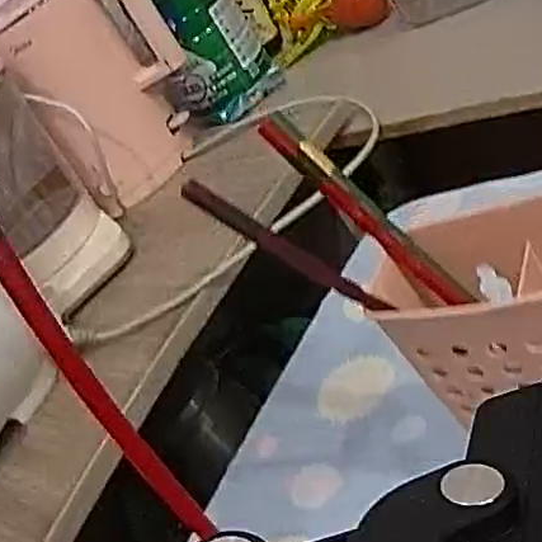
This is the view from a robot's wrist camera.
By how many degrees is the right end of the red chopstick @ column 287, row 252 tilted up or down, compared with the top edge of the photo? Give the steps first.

Ends: right column 392, row 315; left column 184, row 185
Result: 32° down

